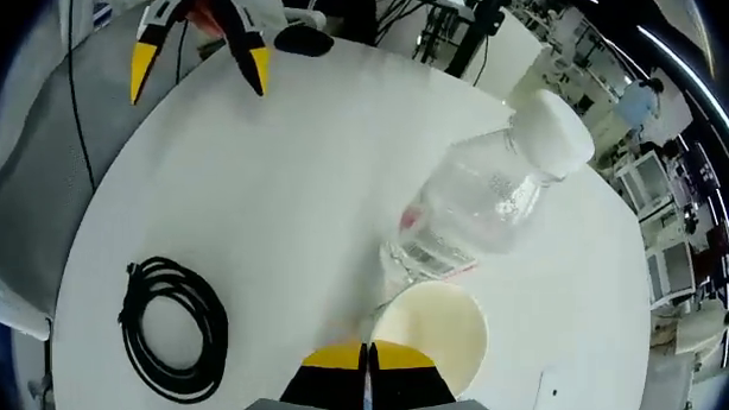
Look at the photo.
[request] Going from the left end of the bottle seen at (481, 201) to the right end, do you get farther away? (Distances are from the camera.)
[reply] No.
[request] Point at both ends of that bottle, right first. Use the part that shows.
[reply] (575, 112) and (377, 283)
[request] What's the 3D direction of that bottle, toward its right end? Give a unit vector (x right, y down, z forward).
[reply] [0.33, -0.54, -0.77]
